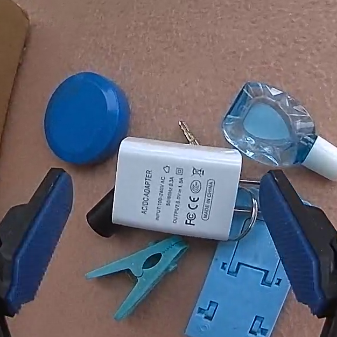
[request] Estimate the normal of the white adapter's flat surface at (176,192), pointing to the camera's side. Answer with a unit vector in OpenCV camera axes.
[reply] [-0.08, 0.20, -0.98]
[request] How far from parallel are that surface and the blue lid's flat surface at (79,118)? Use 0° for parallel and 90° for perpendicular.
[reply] 21 degrees
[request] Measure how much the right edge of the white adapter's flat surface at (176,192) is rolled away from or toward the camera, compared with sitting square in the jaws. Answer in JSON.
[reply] {"direction": "toward", "degrees": 6}
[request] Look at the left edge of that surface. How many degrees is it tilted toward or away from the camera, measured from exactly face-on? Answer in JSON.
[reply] {"direction": "away", "degrees": 4}
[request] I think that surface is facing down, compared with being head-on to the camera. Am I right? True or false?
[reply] True
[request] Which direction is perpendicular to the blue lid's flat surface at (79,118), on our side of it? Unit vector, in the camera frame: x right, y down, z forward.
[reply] [-0.35, -0.05, -0.94]
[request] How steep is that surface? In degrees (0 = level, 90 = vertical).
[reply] 2 degrees
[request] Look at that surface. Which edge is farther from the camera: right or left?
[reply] Left
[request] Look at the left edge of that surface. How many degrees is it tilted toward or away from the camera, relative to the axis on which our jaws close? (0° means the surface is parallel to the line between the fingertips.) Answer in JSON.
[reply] {"direction": "away", "degrees": 21}
